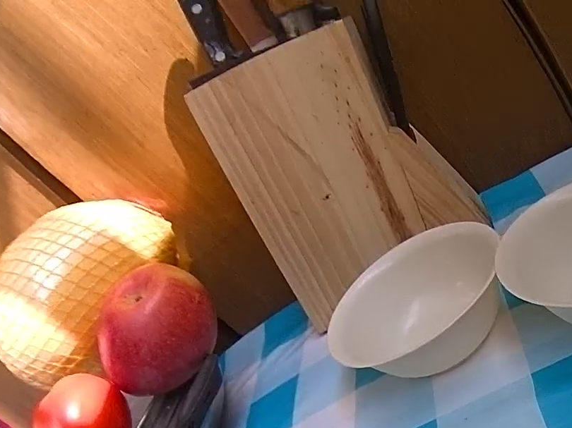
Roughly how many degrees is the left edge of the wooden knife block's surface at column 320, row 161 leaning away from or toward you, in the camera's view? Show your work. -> Normal (right, down, forward): (-0.16, 0.41, -0.90)
Result: 7 degrees away
